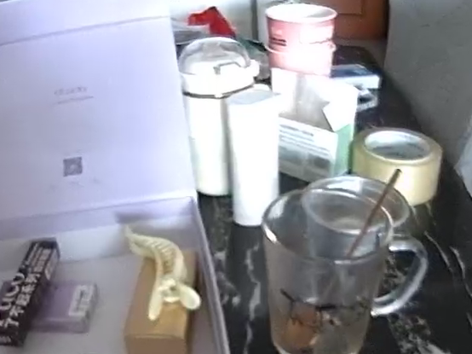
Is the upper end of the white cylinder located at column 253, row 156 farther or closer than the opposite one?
Closer
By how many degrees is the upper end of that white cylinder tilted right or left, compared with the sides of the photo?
0 degrees
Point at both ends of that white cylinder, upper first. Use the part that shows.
column 253, row 85 and column 253, row 226
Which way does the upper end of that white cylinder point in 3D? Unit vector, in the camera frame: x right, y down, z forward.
[-0.01, -0.88, -0.48]
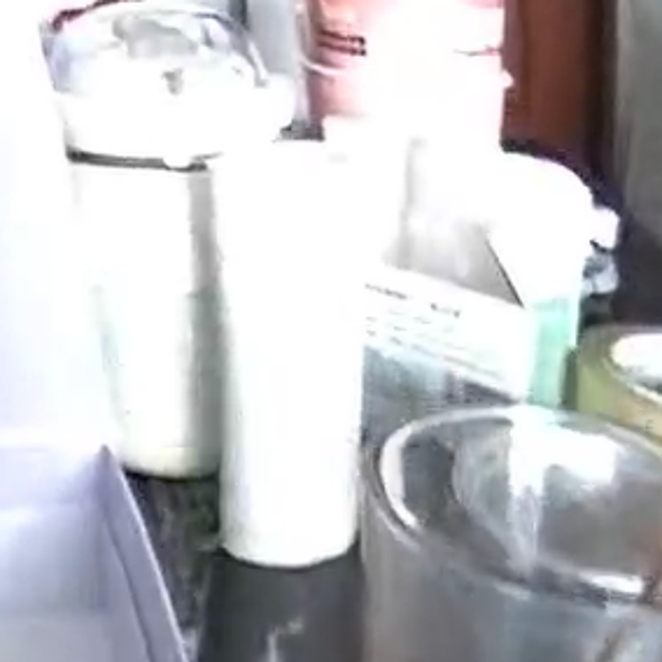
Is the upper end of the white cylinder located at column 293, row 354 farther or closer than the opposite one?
Closer
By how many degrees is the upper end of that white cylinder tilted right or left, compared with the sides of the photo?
Right by 2 degrees
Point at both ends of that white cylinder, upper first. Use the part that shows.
column 296, row 141 and column 282, row 567
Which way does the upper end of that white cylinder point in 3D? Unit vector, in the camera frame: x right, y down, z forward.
[0.07, -0.94, -0.33]
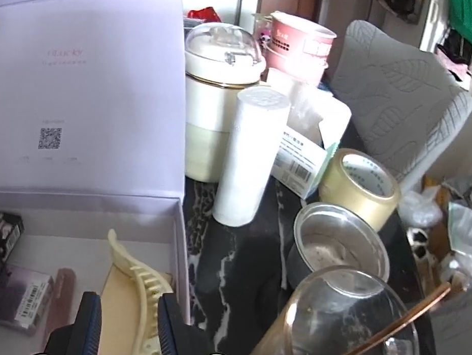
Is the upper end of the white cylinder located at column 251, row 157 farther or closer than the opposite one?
Closer
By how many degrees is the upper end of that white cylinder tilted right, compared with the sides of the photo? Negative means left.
14
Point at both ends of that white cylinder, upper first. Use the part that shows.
column 267, row 86 and column 231, row 227
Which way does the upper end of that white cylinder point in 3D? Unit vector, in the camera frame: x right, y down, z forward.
[0.20, -0.77, -0.60]
